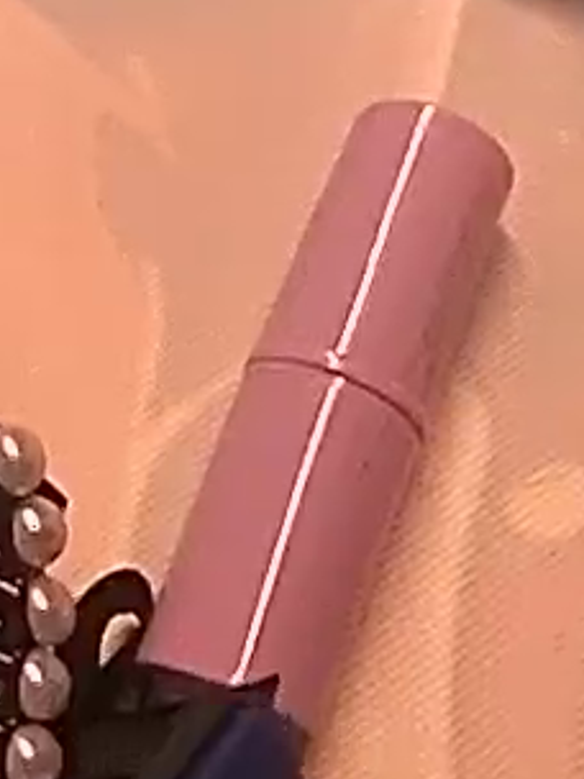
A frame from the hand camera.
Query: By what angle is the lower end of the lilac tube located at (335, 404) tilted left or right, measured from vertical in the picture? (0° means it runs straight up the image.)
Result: left by 20°
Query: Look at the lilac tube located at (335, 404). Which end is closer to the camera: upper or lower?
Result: lower
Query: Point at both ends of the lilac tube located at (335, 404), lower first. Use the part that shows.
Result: (234, 701) and (449, 111)
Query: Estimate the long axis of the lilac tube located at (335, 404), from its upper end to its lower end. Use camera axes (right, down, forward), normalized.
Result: [-0.35, 0.87, -0.35]
